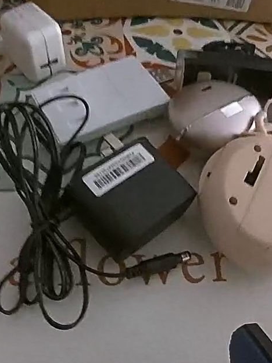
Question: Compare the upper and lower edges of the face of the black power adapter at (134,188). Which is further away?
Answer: the upper edge

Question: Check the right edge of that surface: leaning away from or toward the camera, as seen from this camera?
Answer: away from the camera

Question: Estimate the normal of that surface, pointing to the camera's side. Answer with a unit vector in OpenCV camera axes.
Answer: (0.24, -0.49, -0.84)

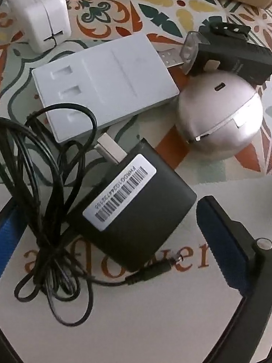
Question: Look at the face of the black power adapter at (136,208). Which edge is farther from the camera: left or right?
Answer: the right edge

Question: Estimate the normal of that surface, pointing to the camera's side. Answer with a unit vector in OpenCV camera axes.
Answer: (0.33, -0.05, -0.94)

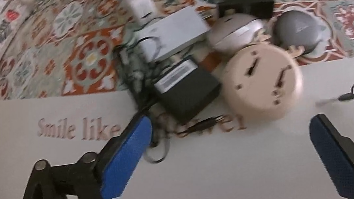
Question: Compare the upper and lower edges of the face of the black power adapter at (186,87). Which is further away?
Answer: the upper edge

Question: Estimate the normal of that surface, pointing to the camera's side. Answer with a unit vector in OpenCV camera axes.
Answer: (-0.07, -0.33, -0.94)

